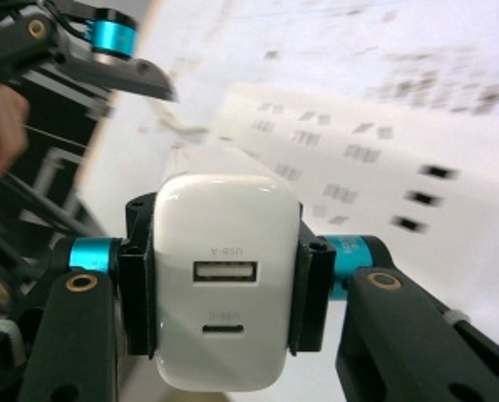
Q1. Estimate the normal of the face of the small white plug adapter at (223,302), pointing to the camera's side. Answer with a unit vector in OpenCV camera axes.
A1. x=0.17, y=0.22, z=-0.96

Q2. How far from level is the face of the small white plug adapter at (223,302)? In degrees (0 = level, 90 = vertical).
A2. 58 degrees

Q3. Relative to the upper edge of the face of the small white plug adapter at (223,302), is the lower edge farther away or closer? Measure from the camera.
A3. farther away

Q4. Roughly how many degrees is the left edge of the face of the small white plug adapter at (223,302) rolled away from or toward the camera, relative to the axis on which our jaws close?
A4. 2 degrees away from the camera

